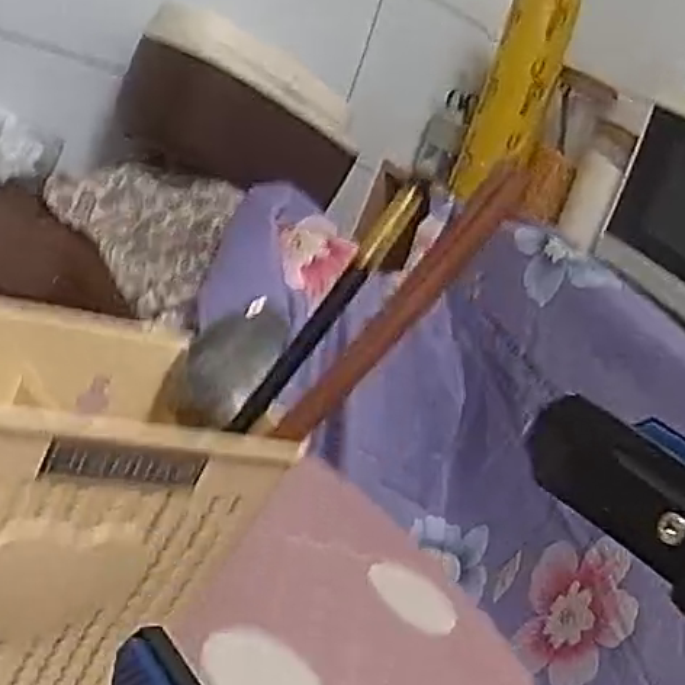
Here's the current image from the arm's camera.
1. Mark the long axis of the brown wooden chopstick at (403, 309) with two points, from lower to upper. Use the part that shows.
(276, 444) and (520, 167)
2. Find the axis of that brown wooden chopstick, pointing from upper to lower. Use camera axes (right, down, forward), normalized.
x=-0.70, y=0.71, z=-0.04
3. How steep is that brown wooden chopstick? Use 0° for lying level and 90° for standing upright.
66 degrees
